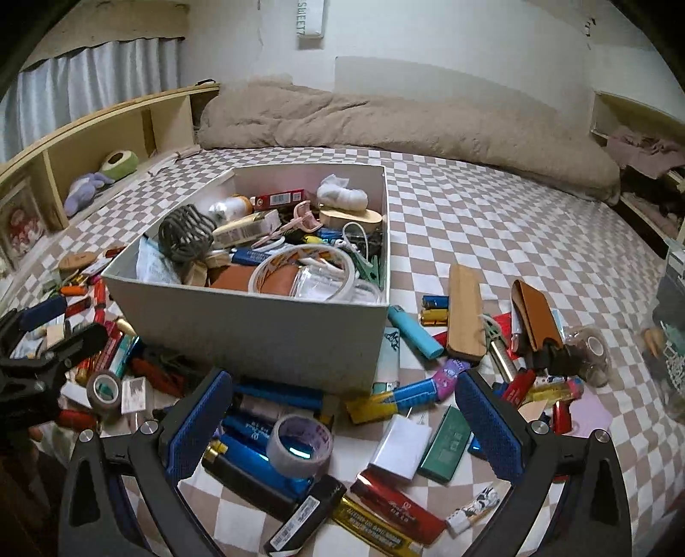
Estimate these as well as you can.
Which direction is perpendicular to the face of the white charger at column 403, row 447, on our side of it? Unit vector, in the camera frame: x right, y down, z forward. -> [0.01, -0.79, -0.62]
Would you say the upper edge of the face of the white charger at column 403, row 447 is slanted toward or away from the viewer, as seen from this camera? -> Away.
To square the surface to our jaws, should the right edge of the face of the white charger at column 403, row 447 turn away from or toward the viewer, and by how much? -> Turn it toward the viewer by 1 deg.
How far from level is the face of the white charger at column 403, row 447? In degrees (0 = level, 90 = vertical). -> 3 deg.
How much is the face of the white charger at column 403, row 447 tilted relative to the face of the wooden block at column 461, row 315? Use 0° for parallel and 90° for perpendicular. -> 2 deg.
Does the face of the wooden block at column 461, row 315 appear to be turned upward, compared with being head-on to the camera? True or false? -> True.
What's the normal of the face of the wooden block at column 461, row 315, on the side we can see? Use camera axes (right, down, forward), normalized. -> [0.02, -0.81, -0.58]
